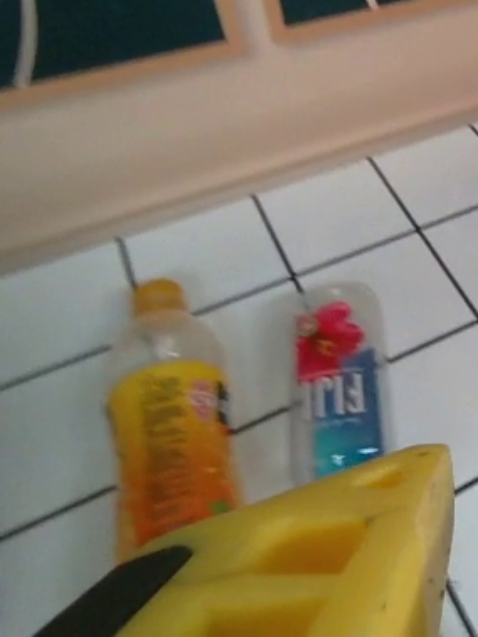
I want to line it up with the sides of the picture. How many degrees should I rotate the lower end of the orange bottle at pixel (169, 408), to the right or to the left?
turn it 6 degrees left
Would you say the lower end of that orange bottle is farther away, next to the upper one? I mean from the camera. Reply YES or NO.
NO
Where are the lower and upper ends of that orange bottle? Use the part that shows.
(185, 544) and (156, 279)
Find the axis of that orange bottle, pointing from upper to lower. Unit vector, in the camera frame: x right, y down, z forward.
x=0.16, y=0.73, z=-0.67
